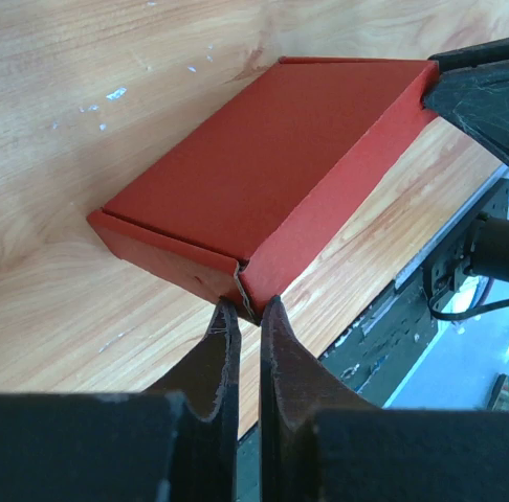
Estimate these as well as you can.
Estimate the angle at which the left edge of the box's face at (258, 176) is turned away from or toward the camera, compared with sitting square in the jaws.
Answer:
19 degrees away
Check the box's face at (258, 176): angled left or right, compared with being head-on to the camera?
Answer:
left
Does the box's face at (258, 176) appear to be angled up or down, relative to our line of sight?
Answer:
up
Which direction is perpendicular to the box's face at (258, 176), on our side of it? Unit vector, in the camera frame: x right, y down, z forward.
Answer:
(-0.32, -0.71, -0.63)
